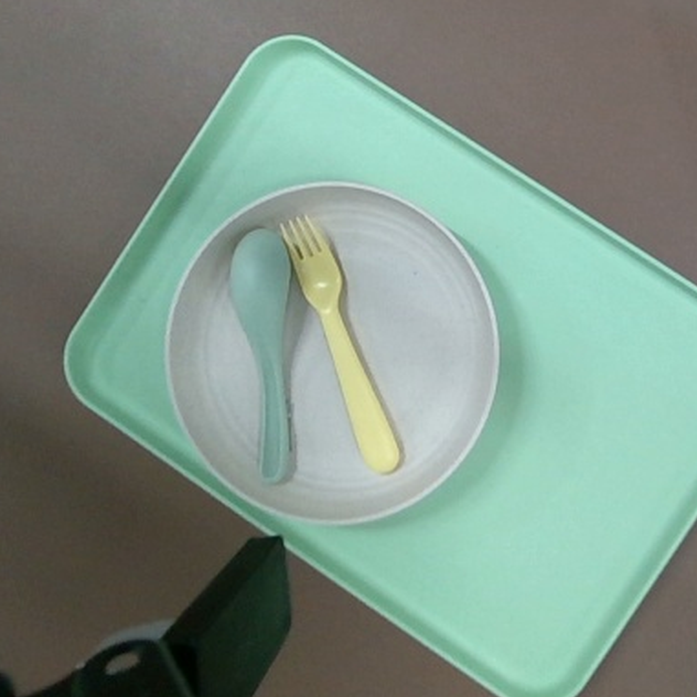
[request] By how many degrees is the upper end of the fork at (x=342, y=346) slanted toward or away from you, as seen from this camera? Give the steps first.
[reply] Ends: upper (x=300, y=217); lower (x=385, y=474)
Axis, lower to upper (right, down, forward): [-0.31, -0.95, 0.04]
Result: away by 3 deg
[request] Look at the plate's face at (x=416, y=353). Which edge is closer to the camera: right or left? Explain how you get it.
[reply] Normal (right, down, forward): [-0.27, 0.08, -0.96]
Result: right
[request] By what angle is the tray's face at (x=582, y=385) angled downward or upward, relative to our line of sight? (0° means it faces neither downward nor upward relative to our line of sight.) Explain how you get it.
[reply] Normal (right, down, forward): [-0.31, 0.05, -0.95]
Result: down by 6 deg
